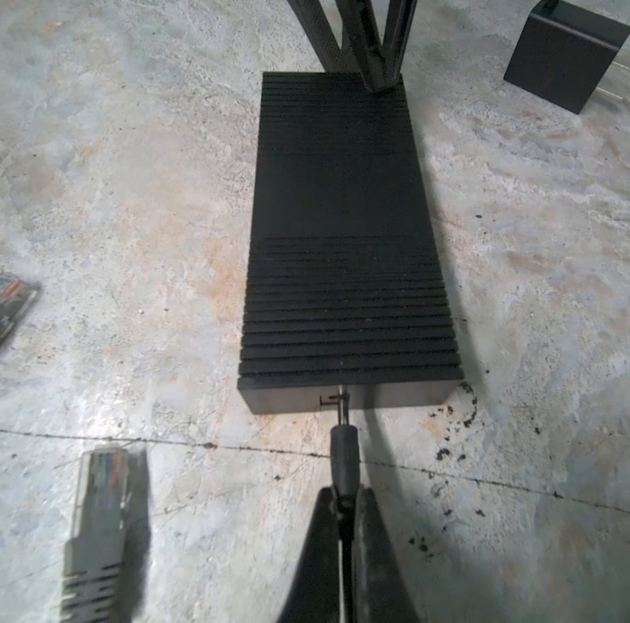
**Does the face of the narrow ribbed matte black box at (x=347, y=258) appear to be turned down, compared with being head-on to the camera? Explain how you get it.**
Normal (right, down, forward): (-0.03, -0.46, -0.89)
Result: nope

